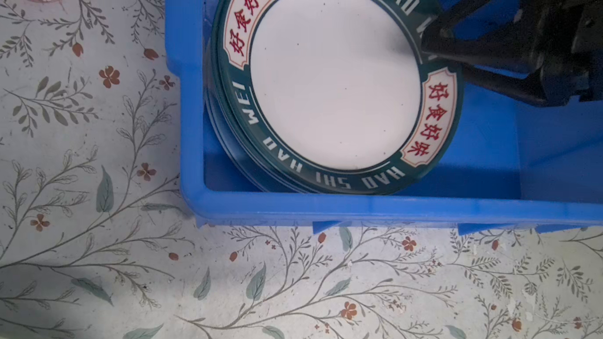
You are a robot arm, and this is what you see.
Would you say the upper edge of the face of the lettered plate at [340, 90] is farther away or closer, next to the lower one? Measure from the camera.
Farther away.
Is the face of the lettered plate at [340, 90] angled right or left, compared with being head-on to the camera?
Right.
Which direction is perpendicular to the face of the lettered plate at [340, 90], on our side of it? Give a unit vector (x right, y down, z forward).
x=0.28, y=-0.34, z=-0.90
